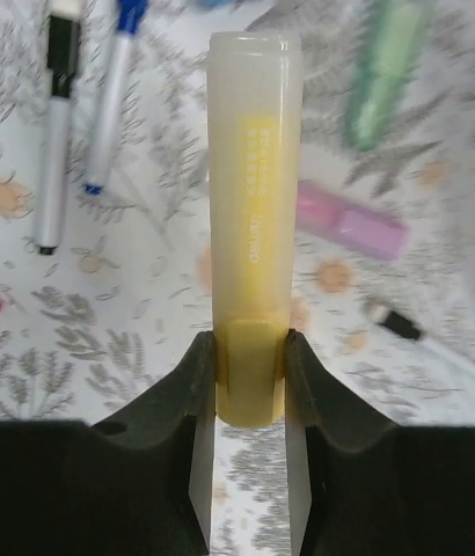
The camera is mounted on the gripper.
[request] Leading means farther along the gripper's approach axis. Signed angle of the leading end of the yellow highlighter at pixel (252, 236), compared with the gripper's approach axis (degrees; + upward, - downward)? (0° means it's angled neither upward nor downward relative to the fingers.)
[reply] 62
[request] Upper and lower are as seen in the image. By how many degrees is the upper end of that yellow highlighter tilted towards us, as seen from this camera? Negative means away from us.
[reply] 19
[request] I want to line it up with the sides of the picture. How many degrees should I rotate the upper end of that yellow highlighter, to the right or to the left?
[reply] 0 deg
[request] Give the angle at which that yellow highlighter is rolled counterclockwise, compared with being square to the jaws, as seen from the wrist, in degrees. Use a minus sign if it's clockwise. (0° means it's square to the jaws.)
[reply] 0
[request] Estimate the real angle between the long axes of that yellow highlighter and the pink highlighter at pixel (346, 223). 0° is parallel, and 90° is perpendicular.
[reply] 67 deg
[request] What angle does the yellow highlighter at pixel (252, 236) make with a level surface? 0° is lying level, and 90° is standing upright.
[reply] 5 deg
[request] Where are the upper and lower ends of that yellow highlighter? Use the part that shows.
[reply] (253, 32) and (251, 425)
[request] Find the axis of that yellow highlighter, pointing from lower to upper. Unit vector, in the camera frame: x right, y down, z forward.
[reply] [-0.01, -0.93, -0.36]
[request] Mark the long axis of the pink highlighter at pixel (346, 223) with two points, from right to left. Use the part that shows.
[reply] (403, 247) and (291, 200)
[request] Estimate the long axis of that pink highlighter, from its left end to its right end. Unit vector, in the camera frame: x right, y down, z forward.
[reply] [0.92, 0.32, 0.24]
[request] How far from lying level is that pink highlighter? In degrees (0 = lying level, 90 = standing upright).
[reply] 3 deg
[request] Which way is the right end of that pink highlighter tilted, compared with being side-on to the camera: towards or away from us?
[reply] away
